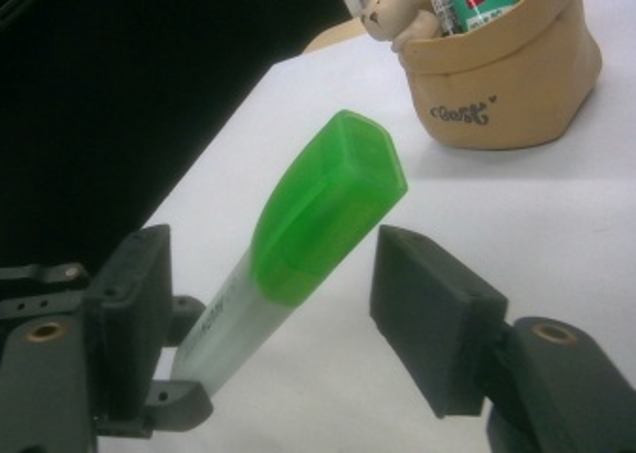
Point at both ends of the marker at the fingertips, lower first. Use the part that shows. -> column 184, row 388 and column 387, row 131
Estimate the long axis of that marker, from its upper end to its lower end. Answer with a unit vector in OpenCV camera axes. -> [-0.49, 0.63, 0.60]
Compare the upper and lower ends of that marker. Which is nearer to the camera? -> the upper end
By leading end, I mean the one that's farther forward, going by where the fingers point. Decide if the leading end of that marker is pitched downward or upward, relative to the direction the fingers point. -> downward
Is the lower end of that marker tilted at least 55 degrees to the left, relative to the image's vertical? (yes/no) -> no
